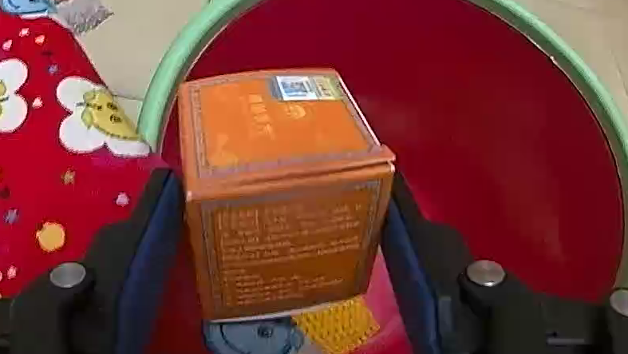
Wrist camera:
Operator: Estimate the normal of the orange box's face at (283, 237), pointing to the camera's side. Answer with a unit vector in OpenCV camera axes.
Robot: x=0.22, y=0.70, z=-0.68
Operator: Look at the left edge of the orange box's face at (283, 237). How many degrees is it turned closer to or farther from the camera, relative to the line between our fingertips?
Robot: 10° closer
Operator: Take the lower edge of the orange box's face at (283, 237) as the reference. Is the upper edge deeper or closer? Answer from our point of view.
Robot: closer
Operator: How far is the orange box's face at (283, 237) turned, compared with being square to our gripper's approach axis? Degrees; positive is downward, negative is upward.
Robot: 15
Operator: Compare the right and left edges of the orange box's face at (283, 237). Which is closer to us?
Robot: left
